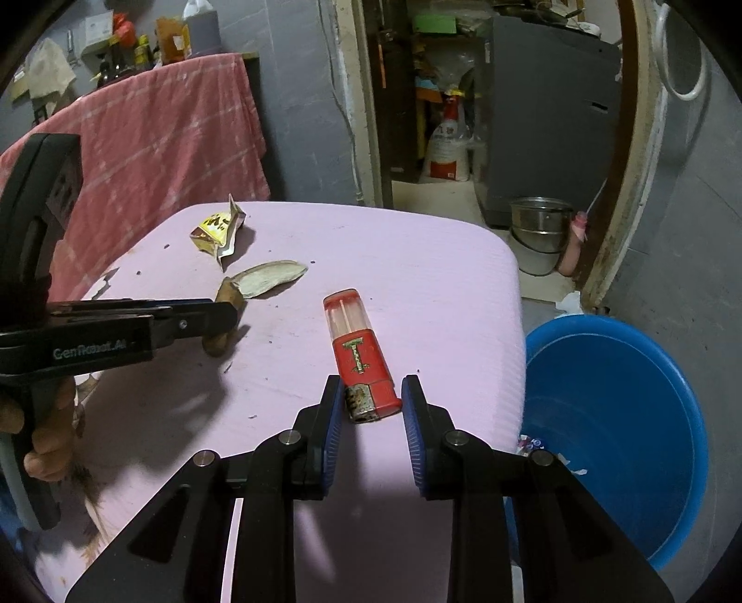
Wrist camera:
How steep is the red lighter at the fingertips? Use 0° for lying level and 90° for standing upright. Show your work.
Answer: Ends: lower (379, 419); upper (338, 292)
Axis, upper to lower (right, down, forward): x=0.27, y=0.61, z=-0.74
Up: x=-0.09, y=-0.70, z=-0.71
Result: 4 degrees
